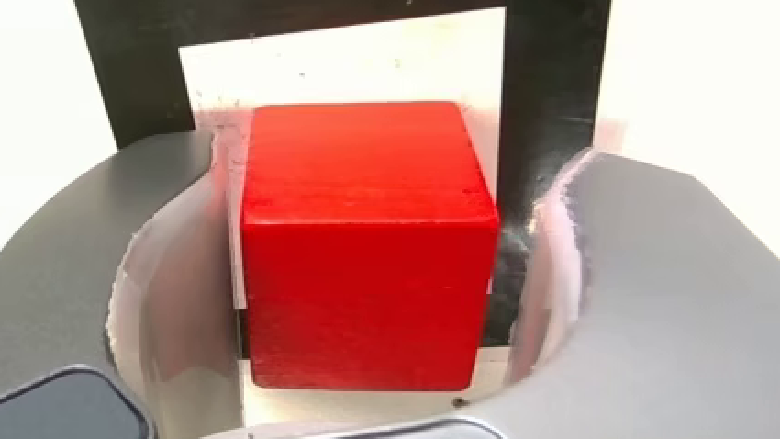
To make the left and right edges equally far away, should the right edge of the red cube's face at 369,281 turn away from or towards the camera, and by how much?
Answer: Turn it 3 degrees towards the camera
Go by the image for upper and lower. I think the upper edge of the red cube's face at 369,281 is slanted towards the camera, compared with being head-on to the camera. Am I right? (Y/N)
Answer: Y
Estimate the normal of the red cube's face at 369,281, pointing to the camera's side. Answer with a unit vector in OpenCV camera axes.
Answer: x=0.07, y=0.56, z=-0.83
